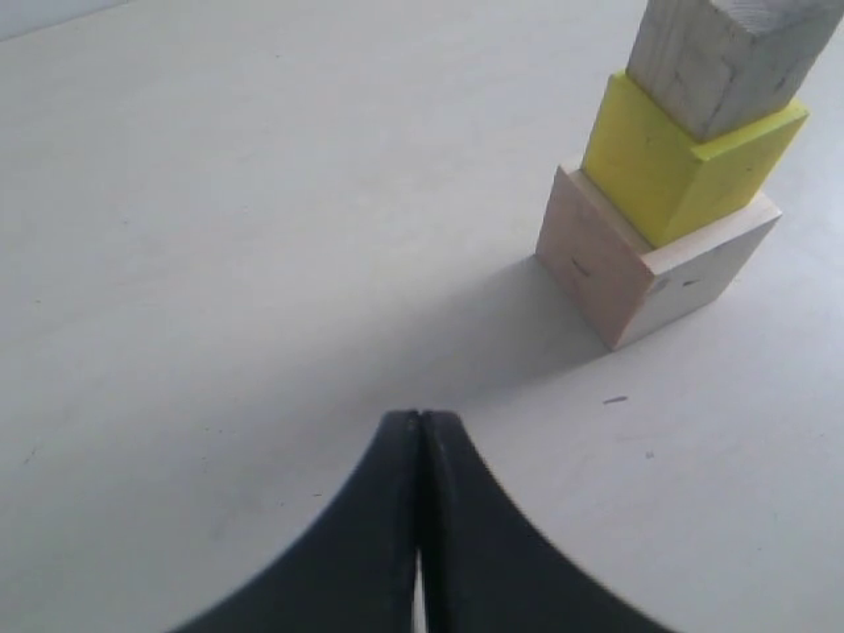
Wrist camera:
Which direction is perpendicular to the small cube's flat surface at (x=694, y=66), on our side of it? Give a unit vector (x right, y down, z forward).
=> (-0.86, 0.42, -0.29)
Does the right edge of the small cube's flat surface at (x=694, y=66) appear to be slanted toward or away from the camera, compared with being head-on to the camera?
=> toward
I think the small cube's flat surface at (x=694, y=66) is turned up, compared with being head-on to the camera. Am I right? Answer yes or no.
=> no
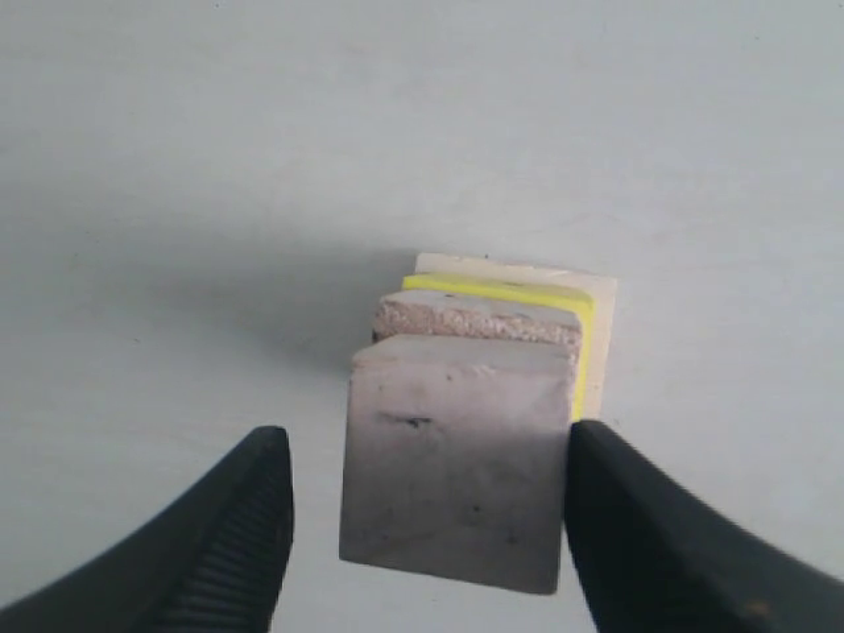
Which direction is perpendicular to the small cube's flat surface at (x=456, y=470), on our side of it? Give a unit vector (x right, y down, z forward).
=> (-0.21, 0.09, -0.97)
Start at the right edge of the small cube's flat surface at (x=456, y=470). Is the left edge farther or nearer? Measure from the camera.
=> farther
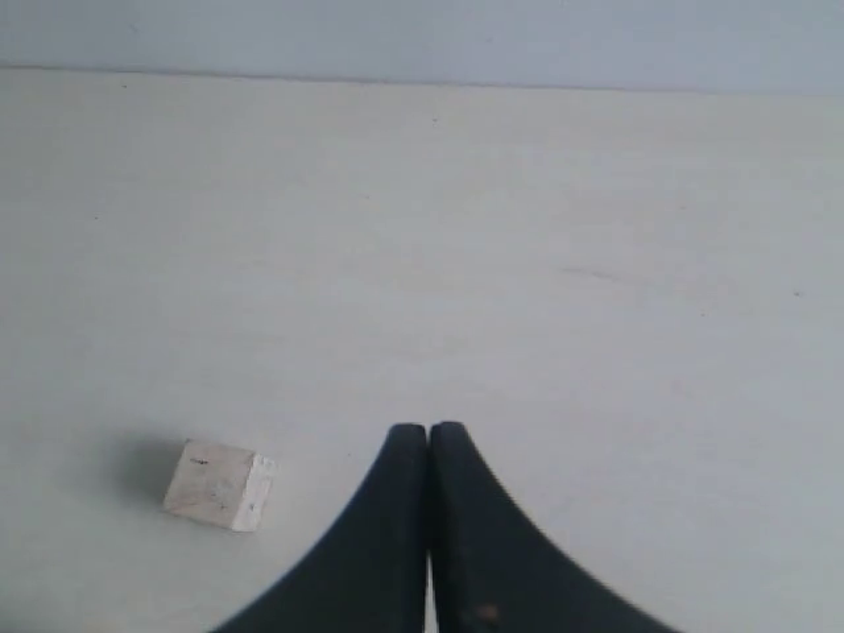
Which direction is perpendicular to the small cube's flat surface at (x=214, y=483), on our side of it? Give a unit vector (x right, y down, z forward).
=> (-0.09, -0.35, -0.93)
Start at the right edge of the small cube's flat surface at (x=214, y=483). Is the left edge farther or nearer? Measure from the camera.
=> farther
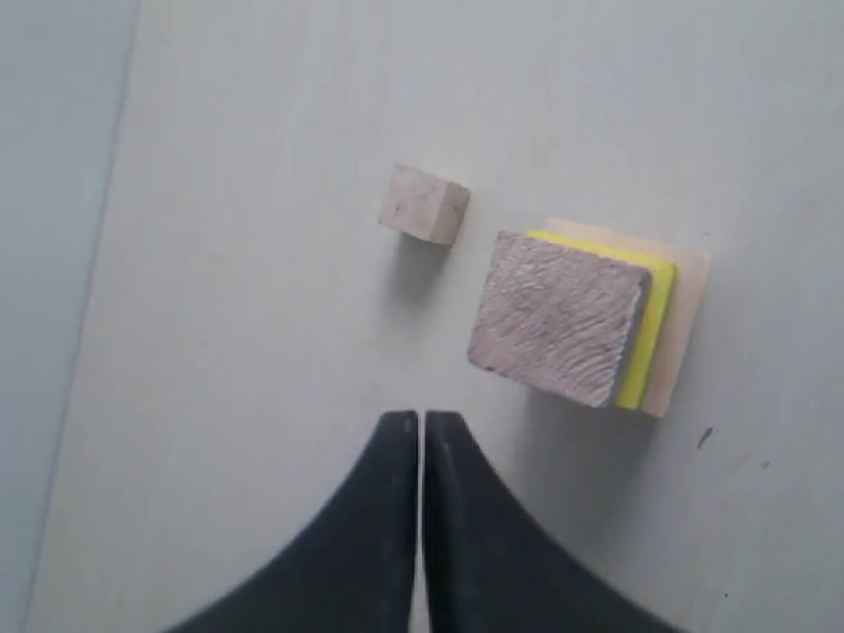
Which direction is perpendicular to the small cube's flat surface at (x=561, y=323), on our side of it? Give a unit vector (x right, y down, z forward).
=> (-0.37, 0.04, -0.93)
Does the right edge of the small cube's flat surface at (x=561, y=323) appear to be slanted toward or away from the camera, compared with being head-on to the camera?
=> toward
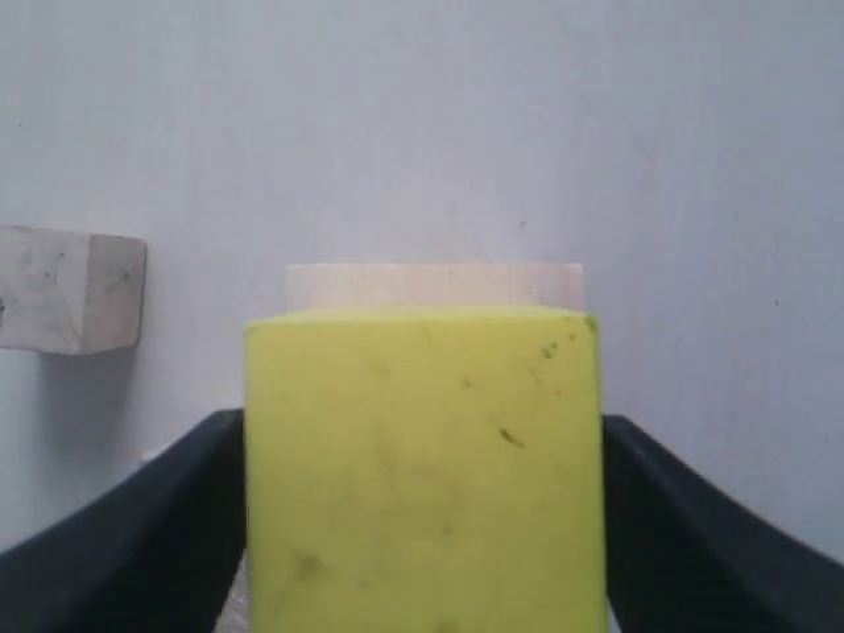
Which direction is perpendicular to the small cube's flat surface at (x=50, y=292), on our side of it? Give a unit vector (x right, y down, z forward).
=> (-0.02, 0.05, -1.00)
